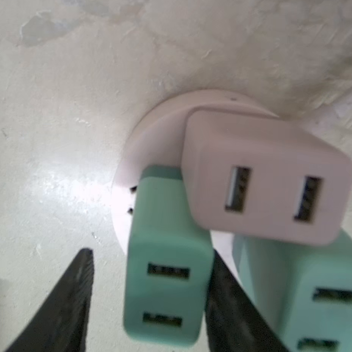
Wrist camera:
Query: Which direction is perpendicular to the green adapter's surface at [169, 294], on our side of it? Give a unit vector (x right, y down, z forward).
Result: x=0.02, y=0.44, z=-0.90
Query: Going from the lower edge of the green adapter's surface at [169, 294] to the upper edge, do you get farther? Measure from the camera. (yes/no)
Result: no
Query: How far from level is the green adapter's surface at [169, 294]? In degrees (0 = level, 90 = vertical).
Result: 1°
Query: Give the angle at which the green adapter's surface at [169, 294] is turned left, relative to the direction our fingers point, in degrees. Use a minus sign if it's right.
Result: 5
